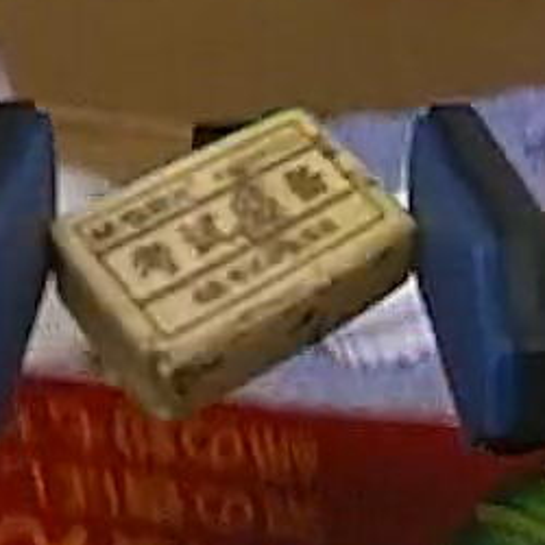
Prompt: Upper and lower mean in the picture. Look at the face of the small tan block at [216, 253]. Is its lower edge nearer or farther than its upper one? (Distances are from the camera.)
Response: nearer

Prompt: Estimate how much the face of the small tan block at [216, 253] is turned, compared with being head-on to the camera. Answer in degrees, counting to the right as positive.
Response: 4

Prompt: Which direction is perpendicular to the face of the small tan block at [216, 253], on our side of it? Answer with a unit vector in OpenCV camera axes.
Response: [0.07, -0.61, -0.79]

